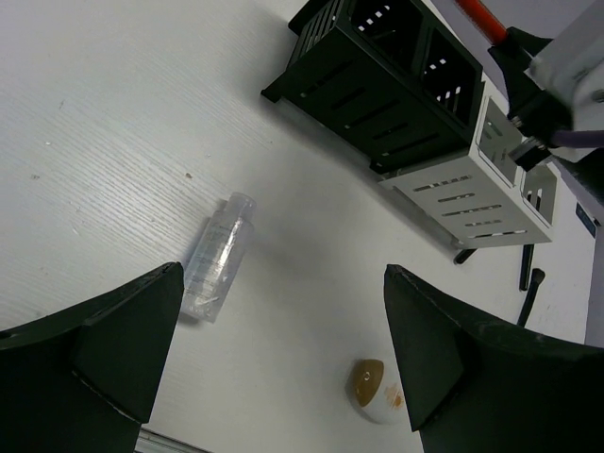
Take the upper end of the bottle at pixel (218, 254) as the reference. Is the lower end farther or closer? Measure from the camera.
closer
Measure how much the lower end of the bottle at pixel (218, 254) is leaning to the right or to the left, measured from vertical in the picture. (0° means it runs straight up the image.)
left by 23°
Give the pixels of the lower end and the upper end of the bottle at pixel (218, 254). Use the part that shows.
(192, 316) and (243, 194)
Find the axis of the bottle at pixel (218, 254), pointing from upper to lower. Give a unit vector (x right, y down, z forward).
[-0.30, 0.88, -0.37]
